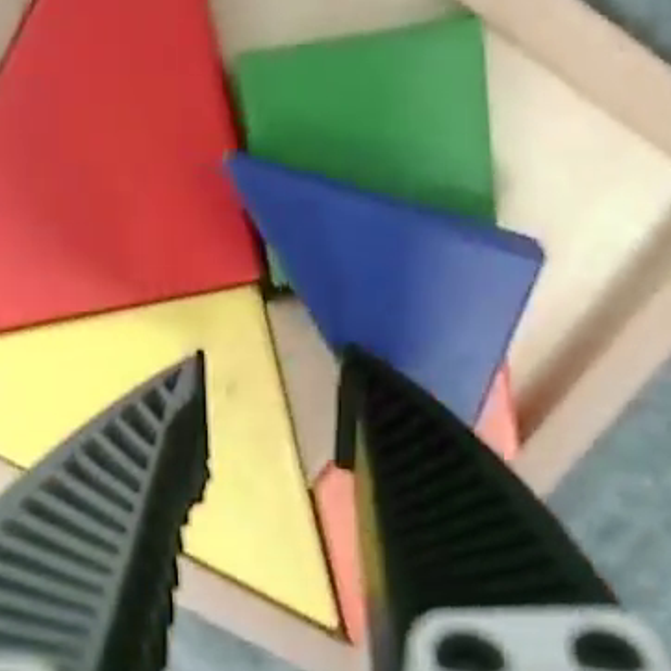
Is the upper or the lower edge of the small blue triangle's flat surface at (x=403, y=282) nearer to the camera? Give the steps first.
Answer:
Normal (right, down, forward): (-0.03, 0.42, -0.91)
Result: upper
